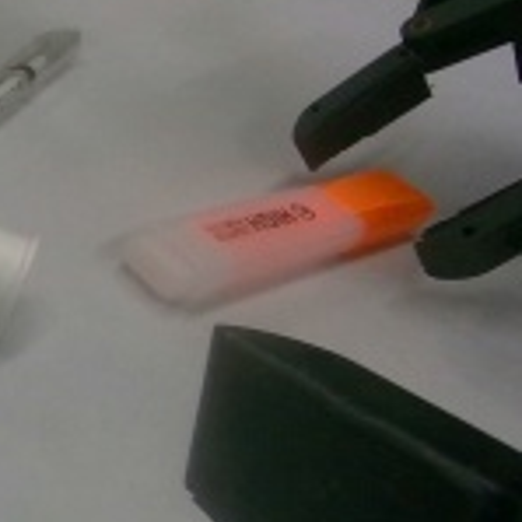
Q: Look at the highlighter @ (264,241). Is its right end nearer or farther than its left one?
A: Farther.
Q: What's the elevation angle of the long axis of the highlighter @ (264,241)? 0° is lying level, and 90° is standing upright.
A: 3°.
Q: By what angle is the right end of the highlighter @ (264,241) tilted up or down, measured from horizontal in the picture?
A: 15° up.
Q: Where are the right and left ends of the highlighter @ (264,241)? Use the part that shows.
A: (428,196) and (129,278)
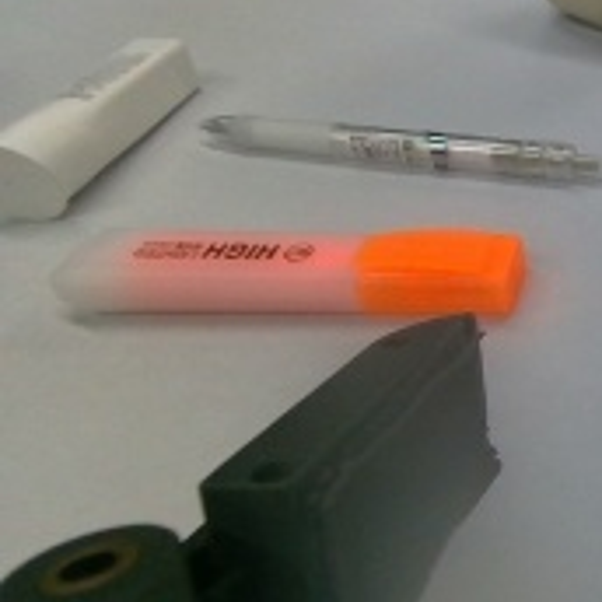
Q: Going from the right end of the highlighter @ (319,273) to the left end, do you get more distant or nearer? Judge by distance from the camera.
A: More distant.
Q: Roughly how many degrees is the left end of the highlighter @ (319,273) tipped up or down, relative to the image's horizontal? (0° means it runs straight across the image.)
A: 0°.
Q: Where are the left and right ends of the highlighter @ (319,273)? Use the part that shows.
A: (53,273) and (523,272)
